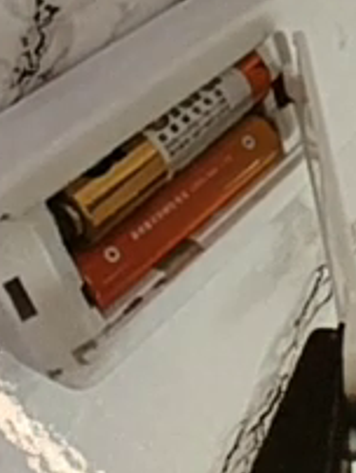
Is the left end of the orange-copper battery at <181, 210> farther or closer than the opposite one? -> Closer
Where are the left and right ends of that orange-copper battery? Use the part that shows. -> <87, 292> and <274, 127>
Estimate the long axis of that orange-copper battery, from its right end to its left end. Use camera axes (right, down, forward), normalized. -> (-0.67, 0.61, -0.43)
